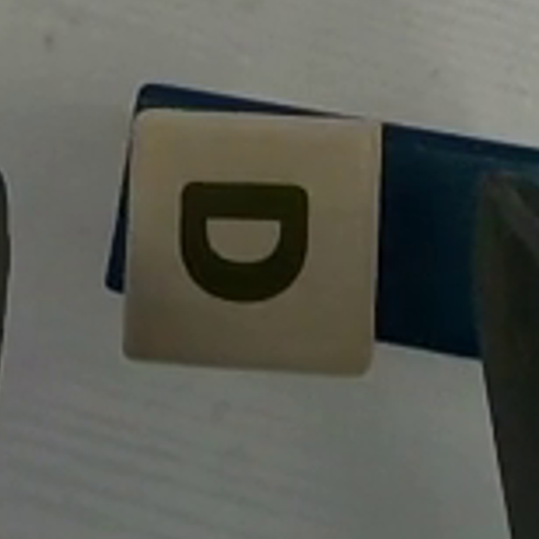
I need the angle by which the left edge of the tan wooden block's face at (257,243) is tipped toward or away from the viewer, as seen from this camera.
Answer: 7 deg away from the viewer
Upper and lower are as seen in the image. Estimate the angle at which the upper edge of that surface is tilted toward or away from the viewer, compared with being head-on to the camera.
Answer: 2 deg toward the viewer
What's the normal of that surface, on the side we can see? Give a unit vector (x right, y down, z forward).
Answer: [-0.11, 0.06, -0.99]
